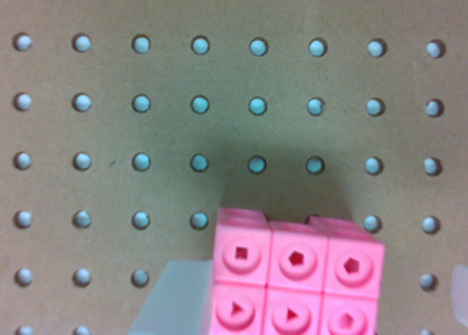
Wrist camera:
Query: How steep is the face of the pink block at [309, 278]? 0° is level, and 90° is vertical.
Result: 3°
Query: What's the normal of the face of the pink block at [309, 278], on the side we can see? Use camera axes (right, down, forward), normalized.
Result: (0.03, 0.02, -1.00)
